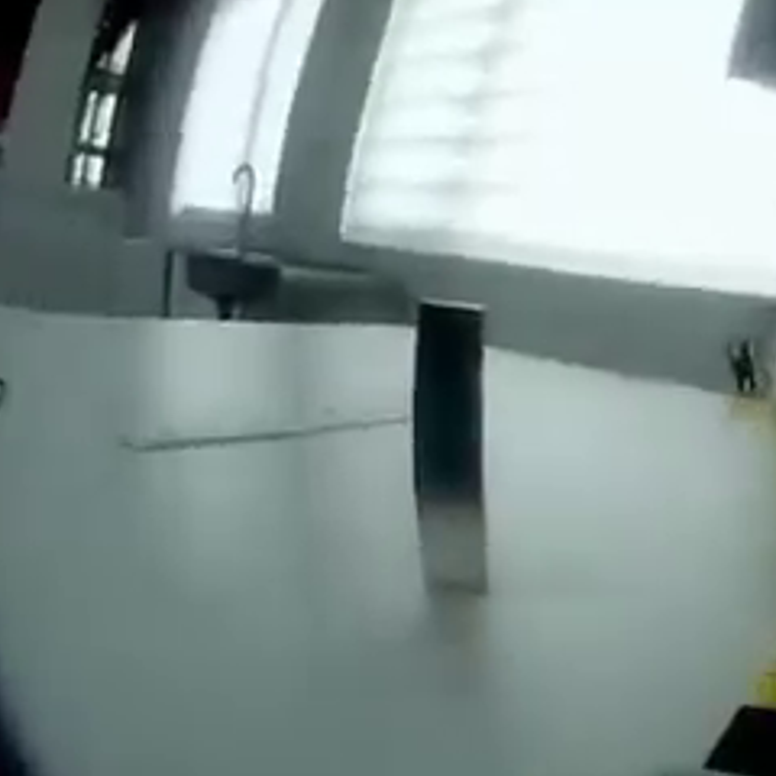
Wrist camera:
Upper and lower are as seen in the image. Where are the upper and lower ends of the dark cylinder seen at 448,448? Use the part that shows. 455,303 and 457,593
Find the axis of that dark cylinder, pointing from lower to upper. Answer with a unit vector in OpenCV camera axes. [0.05, -0.98, -0.20]
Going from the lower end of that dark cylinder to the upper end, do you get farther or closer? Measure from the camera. closer
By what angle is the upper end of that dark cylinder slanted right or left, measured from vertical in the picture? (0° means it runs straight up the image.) 0°
